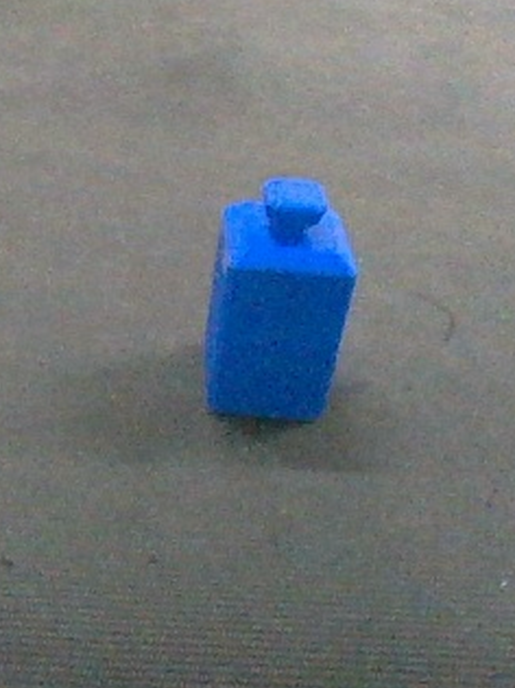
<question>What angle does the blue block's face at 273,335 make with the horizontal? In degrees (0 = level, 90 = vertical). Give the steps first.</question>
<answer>Normal (right, down, forward): x=0.07, y=0.60, z=-0.80
Up: x=0.14, y=-0.81, z=-0.57
Result: 88°</answer>
